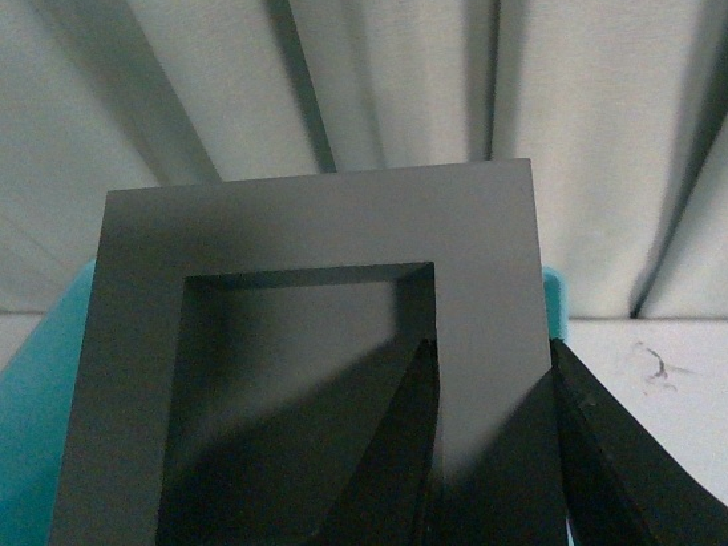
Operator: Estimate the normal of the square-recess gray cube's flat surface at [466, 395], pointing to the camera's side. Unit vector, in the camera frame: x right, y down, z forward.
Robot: (-0.22, -0.23, -0.95)
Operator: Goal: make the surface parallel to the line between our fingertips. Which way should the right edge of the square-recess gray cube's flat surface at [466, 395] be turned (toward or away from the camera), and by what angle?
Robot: Turn it away from the camera by 7°.
